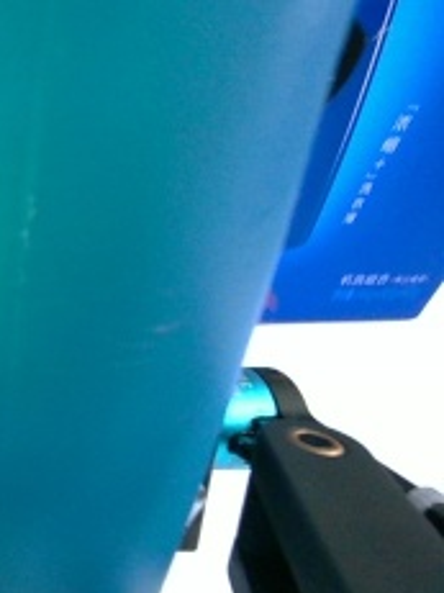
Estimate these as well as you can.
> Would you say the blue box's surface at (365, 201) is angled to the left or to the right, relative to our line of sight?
right
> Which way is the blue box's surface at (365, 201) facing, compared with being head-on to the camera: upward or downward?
down
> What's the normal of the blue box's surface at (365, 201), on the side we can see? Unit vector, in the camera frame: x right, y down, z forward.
x=0.45, y=0.55, z=-0.70
